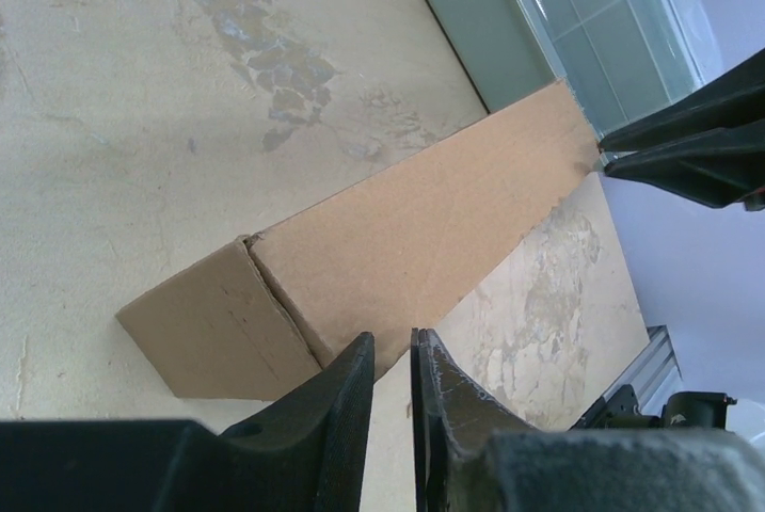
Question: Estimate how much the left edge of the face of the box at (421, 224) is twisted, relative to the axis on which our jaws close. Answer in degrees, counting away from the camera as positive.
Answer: -36

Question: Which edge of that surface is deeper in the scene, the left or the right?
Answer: Right.

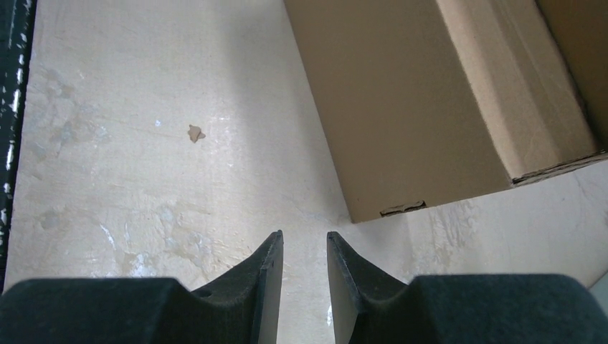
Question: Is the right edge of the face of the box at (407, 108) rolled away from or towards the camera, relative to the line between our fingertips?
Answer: Towards.

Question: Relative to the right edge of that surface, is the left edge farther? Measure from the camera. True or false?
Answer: True.

